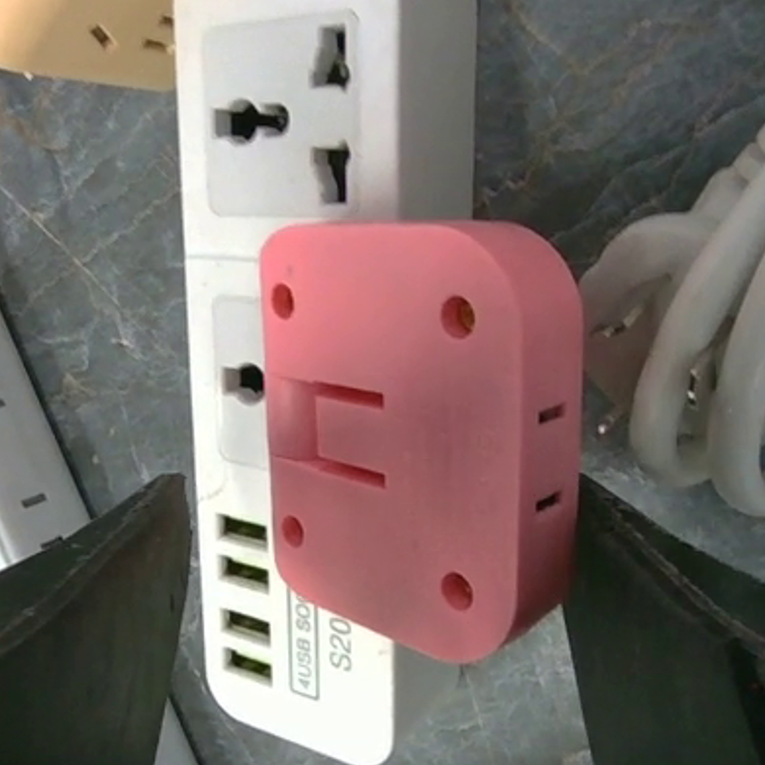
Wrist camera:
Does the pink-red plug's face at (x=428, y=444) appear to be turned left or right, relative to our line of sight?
left

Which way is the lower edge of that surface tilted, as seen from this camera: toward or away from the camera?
away

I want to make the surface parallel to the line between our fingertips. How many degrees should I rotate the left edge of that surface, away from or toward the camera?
turn it 40 degrees toward the camera

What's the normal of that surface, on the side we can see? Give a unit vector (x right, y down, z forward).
[-0.64, 0.17, -0.75]

